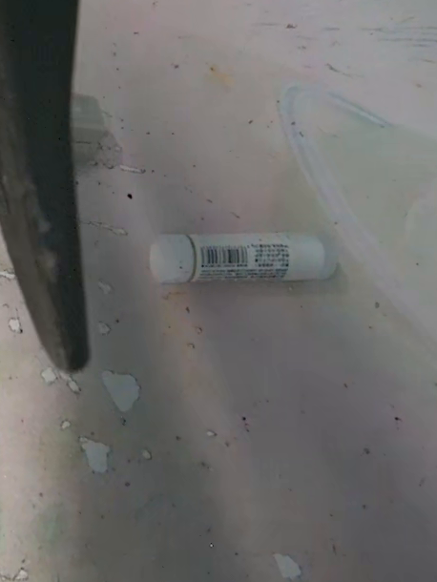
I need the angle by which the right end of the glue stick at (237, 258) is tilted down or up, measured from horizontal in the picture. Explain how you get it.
Ends: right (335, 256); left (149, 260)
Result: 1 degree up
